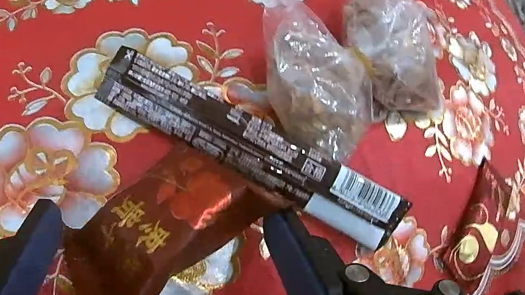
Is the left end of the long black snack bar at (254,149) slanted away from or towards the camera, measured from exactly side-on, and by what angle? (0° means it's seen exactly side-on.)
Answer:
4 degrees towards
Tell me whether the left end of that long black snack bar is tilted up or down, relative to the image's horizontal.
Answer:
up
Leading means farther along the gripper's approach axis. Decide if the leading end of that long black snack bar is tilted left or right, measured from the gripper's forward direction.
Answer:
left
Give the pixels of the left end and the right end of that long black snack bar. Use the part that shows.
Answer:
(107,68) and (397,231)
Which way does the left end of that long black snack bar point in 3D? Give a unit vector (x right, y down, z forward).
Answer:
(-0.87, -0.49, -0.07)
